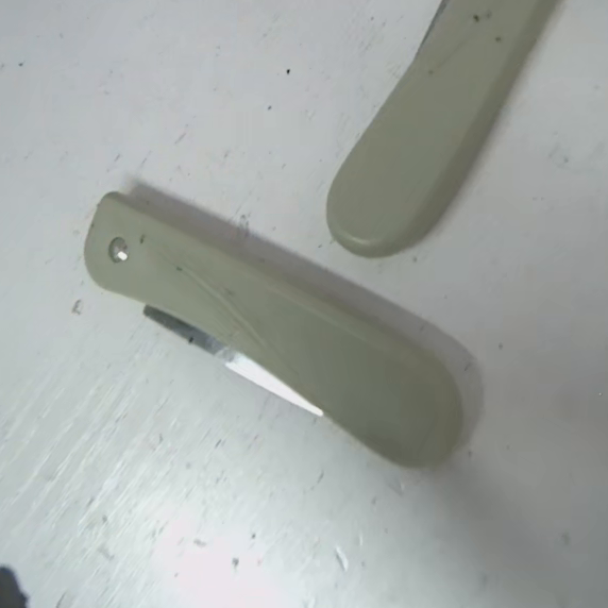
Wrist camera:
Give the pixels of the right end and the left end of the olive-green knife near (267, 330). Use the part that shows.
(459, 436) and (86, 229)

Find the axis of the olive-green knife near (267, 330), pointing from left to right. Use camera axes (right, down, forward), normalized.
(0.86, 0.41, -0.30)

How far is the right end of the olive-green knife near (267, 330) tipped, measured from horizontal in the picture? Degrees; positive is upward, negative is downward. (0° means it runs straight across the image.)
-29

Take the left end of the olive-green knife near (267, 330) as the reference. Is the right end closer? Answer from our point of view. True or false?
True.

